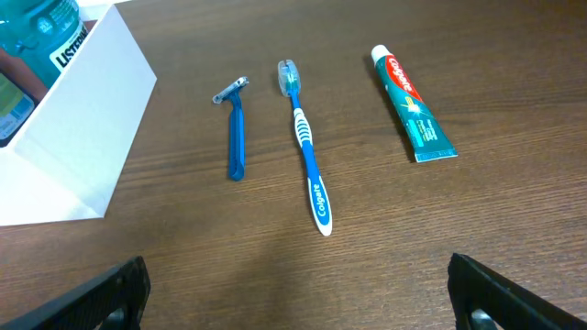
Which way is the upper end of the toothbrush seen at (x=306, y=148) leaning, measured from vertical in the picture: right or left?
Left.
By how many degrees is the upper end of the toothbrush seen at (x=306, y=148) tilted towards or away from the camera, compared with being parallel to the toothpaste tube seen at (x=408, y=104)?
4 deg away from the camera.
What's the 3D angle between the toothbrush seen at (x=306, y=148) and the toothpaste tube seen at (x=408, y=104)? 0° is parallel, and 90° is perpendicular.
4 deg.
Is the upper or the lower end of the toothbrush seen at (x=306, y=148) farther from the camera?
The upper end.
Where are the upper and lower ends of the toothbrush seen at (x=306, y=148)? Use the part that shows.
(x=285, y=60) and (x=328, y=235)
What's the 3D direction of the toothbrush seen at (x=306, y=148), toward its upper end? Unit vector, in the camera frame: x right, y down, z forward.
(-0.16, -0.79, 0.59)
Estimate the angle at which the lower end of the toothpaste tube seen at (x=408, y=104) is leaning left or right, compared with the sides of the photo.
29 deg right.
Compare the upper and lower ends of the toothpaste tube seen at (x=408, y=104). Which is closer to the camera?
The lower end.
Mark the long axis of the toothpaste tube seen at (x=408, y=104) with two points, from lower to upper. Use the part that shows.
(x=440, y=163) and (x=376, y=46)
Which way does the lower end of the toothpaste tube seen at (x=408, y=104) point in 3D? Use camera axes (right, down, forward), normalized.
(0.18, 0.82, -0.54)
